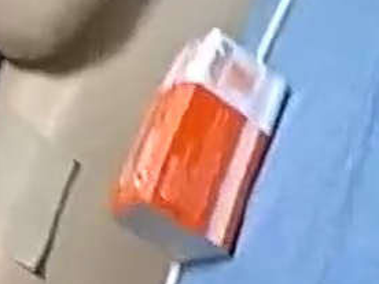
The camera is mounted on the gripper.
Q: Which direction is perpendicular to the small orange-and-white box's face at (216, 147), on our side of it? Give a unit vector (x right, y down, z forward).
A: (0.38, -0.18, -0.91)
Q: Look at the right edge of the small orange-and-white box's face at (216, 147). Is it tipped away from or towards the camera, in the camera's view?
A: Away
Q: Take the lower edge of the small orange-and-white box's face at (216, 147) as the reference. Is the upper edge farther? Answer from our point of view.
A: Yes
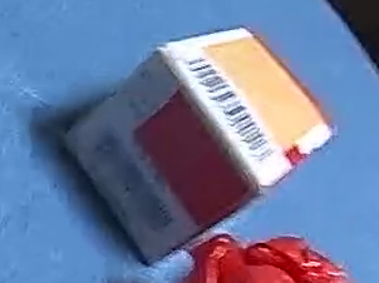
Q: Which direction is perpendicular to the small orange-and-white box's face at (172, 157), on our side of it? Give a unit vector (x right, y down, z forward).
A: (-0.33, -0.02, -0.94)
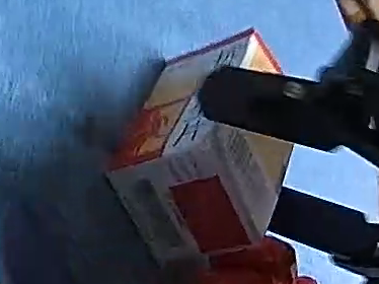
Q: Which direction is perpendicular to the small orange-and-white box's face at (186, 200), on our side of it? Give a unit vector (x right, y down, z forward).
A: (-0.09, 0.55, -0.83)
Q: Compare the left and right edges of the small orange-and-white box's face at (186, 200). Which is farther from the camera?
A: Left
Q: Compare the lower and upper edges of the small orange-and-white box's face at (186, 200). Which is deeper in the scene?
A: Lower
